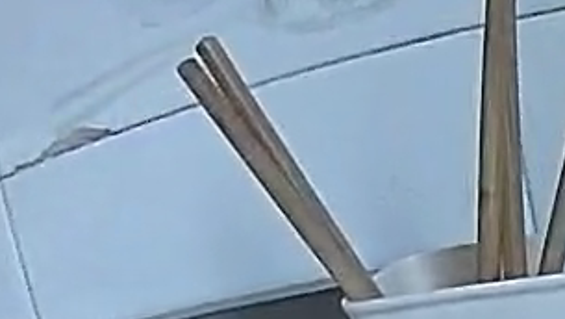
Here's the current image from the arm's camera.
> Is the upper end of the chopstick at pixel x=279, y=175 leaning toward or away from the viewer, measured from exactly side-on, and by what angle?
5° away
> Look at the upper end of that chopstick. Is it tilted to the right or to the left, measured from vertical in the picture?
left
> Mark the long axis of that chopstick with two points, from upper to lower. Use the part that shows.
x=191, y=49 and x=370, y=302
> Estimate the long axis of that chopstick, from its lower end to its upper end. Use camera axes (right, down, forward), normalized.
(-0.58, -0.81, 0.09)
